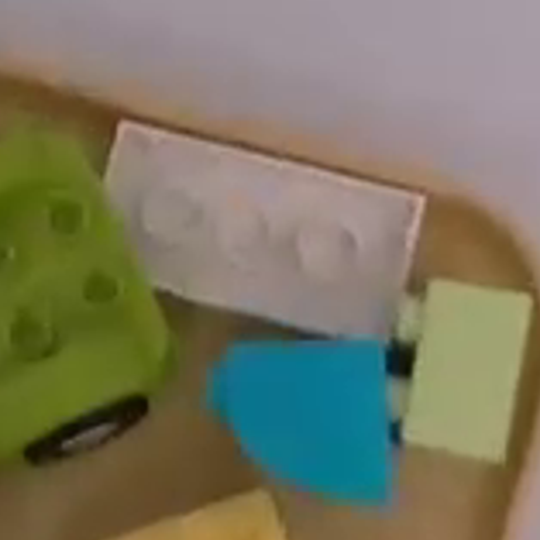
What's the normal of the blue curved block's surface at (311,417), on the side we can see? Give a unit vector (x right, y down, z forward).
x=-0.08, y=-0.13, z=-0.99
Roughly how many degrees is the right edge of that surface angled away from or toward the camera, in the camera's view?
toward by 3°
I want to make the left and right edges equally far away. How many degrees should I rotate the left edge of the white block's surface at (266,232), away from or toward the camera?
turn it toward the camera by 5°
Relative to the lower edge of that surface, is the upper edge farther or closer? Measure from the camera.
farther
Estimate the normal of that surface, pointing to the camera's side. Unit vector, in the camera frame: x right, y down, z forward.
x=-0.08, y=-0.17, z=-0.98
